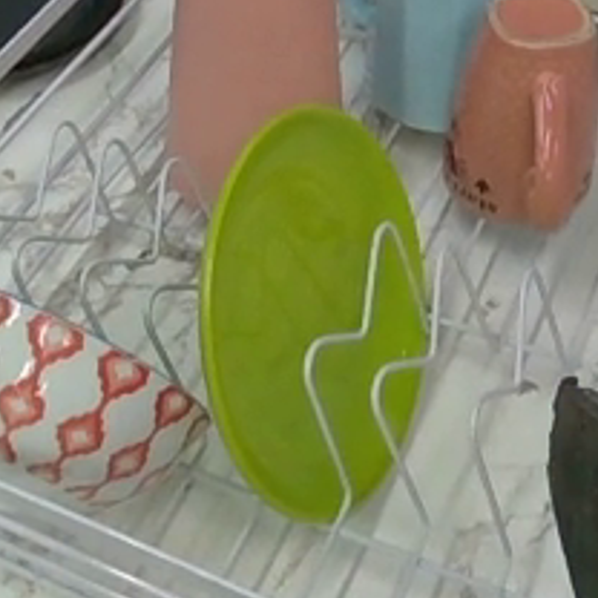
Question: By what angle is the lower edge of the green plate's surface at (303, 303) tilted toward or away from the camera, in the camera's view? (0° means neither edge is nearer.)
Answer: Toward by 4 degrees

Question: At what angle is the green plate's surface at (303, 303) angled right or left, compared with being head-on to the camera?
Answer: Right by 53 degrees

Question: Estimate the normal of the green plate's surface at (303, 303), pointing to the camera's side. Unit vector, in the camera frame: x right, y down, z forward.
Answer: (0.79, -0.04, -0.61)

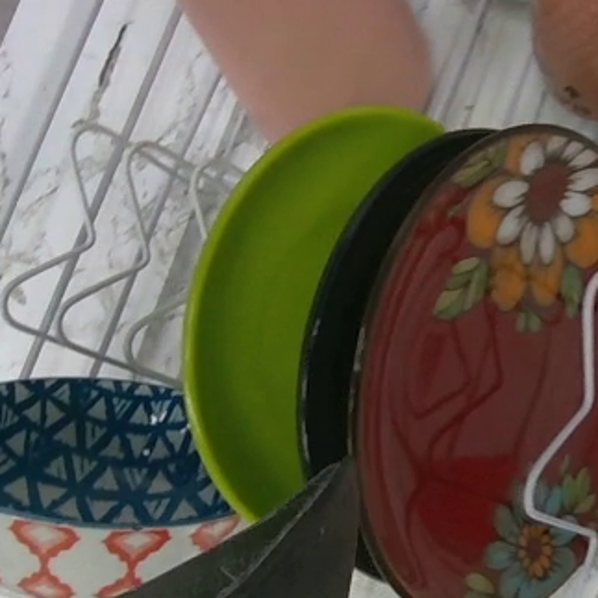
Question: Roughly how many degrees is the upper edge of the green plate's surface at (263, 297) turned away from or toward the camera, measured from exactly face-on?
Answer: Toward by 5 degrees

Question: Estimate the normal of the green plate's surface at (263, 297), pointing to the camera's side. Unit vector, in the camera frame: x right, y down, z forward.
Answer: (0.55, 0.07, -0.83)

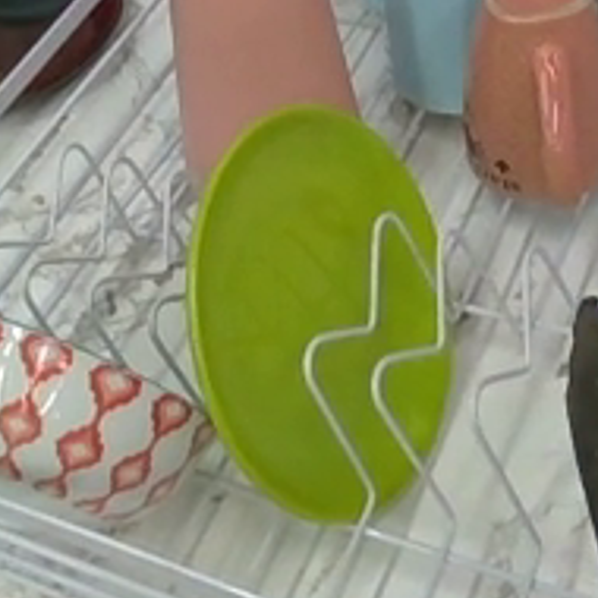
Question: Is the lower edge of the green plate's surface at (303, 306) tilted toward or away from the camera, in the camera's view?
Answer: Toward

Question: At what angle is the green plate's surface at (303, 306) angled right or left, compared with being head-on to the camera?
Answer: Right by 47 degrees

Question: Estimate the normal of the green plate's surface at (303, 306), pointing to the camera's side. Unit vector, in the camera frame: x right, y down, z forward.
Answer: (0.72, -0.11, -0.68)

